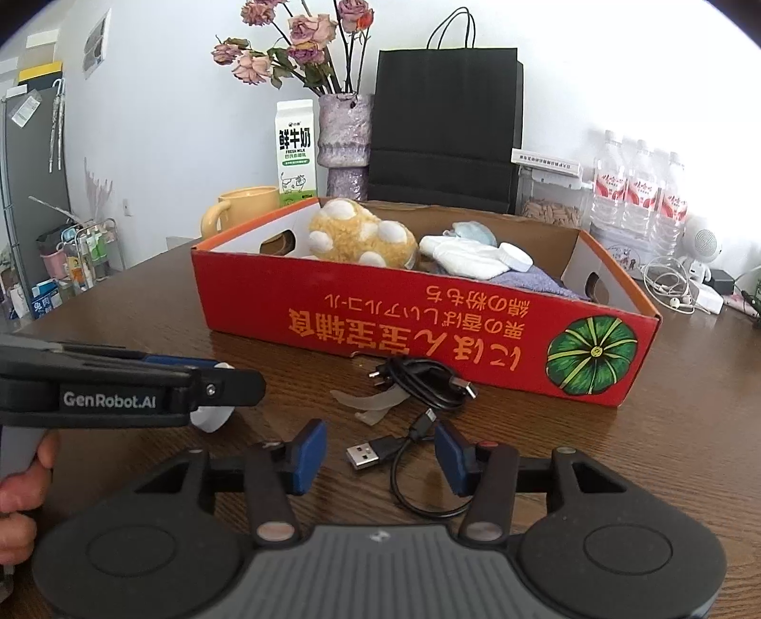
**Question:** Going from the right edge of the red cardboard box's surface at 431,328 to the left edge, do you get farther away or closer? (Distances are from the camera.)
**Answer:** Farther away.

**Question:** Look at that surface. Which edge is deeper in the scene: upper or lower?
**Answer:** The lower edge.

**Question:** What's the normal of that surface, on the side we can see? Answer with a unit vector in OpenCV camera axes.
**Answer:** (-0.29, 0.47, -0.84)

